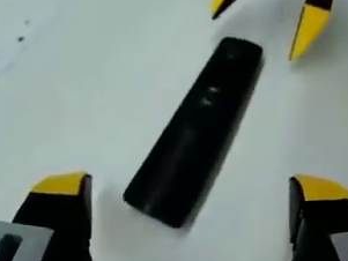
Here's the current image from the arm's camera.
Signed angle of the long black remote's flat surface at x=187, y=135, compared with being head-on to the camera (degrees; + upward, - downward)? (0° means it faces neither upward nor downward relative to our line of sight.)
26
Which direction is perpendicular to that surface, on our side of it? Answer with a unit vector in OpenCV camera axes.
[-0.02, -0.46, -0.89]
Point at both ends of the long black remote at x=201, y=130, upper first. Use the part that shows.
x=245, y=38 and x=154, y=218
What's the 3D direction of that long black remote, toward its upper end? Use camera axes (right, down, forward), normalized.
[0.46, -0.79, 0.40]
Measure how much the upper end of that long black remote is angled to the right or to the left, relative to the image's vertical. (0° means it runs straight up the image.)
27 degrees to the right
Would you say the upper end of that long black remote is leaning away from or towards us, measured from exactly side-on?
away from us
